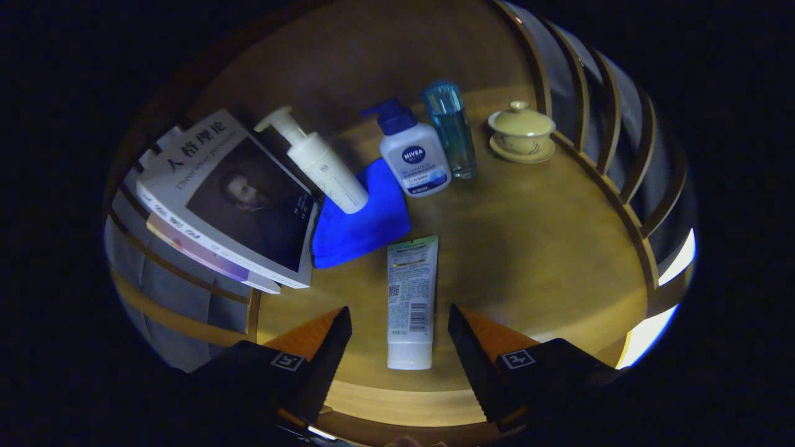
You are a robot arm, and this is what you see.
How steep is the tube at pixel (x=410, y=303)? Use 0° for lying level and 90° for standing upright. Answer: 1 degree
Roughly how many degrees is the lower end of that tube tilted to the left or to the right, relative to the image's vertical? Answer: to the left by 2 degrees
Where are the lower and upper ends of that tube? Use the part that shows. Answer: (x=408, y=370) and (x=412, y=235)
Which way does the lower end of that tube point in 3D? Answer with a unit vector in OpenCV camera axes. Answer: x=-0.04, y=0.85, z=-0.53
